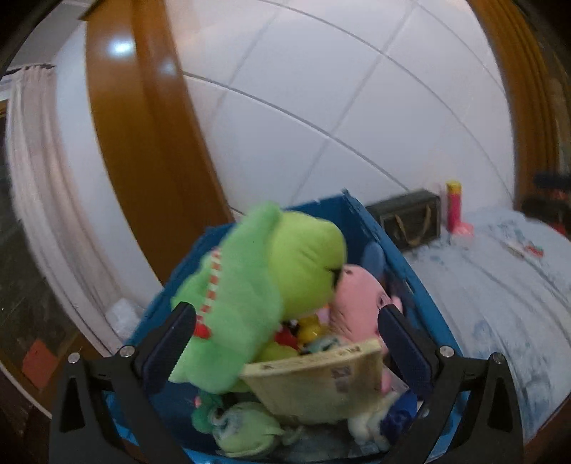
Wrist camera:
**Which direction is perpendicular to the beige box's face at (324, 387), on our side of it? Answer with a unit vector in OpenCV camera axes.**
x=-0.06, y=0.20, z=-0.98

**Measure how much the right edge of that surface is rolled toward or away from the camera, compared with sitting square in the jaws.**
5° toward

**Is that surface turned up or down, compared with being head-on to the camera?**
down

